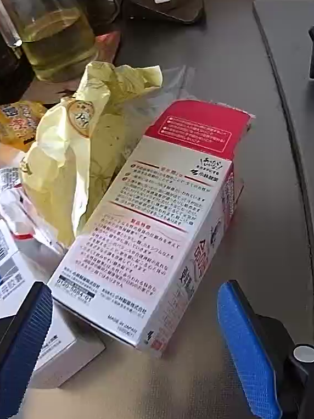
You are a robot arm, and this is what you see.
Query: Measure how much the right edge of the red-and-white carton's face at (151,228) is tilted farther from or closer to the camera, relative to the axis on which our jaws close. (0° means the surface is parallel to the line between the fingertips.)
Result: 14 degrees closer
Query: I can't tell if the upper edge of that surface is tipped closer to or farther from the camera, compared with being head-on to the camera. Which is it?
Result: farther
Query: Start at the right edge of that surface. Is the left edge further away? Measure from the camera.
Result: yes
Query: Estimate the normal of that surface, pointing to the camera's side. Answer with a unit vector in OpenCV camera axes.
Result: x=-0.17, y=-0.48, z=-0.86
